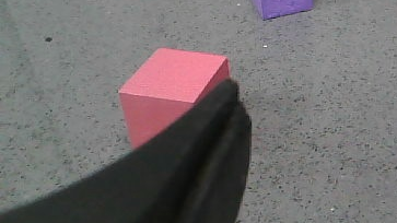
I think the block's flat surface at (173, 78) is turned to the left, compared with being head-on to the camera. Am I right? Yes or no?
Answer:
Yes
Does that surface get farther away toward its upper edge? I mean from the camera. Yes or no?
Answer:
Yes
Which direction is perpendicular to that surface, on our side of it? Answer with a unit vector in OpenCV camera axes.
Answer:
(-0.15, -0.77, -0.62)
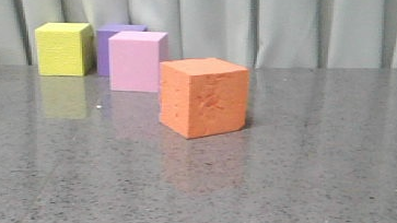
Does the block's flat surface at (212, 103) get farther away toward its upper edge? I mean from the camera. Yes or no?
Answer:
No
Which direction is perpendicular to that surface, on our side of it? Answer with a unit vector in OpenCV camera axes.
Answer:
(0.49, 0.30, -0.82)
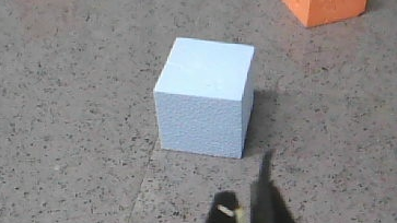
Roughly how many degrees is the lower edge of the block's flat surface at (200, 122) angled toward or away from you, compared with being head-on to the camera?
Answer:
Away by 47 degrees
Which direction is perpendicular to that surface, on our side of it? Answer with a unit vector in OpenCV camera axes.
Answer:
(-0.21, 0.70, -0.68)
